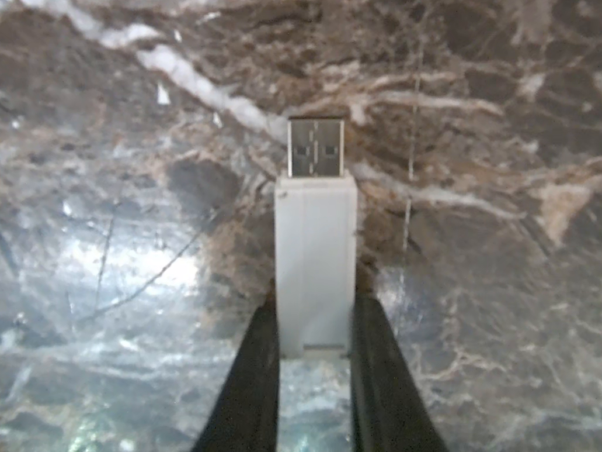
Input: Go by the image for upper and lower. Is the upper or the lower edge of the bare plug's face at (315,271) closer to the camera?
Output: the upper edge
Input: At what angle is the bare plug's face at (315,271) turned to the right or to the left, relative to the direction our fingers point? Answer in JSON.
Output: {"direction": "right", "degrees": 1}
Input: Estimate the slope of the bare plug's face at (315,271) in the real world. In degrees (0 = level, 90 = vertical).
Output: 3 deg
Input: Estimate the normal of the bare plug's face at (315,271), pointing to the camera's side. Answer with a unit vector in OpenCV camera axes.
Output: [-0.02, 0.43, -0.90]
